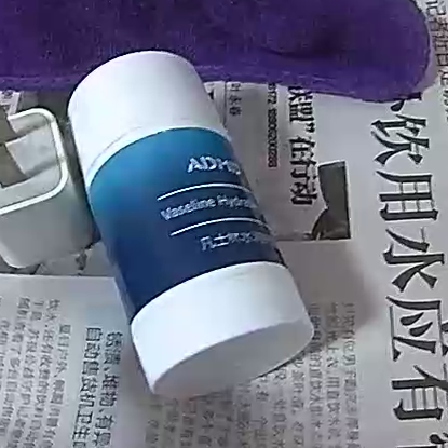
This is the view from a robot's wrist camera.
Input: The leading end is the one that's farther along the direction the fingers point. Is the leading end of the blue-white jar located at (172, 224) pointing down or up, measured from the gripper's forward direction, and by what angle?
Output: 40° up
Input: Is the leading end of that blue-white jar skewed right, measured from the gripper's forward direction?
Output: no
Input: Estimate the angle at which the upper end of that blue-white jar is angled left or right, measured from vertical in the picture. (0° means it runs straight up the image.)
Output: 22° left
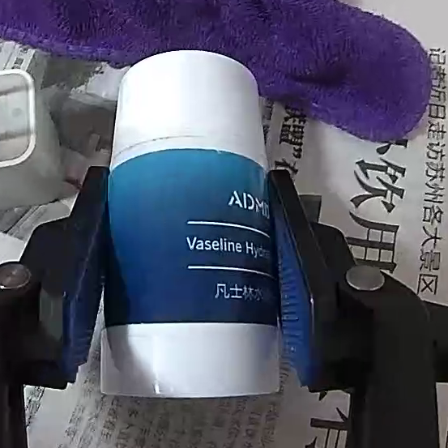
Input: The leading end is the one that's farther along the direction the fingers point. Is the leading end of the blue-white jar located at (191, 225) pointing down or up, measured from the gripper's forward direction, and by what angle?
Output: 41° up
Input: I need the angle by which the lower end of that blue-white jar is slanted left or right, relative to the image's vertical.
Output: 0°
